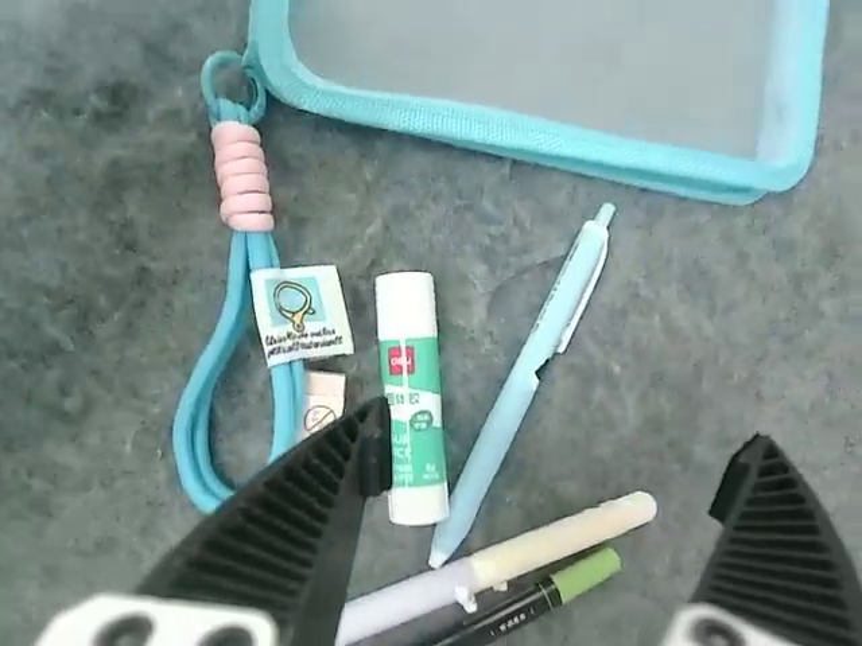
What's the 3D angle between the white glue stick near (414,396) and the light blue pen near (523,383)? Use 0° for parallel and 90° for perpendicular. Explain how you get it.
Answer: Ends: upper (401,272); lower (427,525)
Axis, lower to upper (right, down, forward): x=-0.11, y=-0.99, z=0.05
Other ends: upper (613,205); lower (432,566)
Other axis, lower to upper: x=0.47, y=-0.87, z=0.17
Result: 35 deg
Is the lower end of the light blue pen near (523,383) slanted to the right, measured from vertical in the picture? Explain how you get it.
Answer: Ends: lower (432,566); upper (613,205)
Result: nope
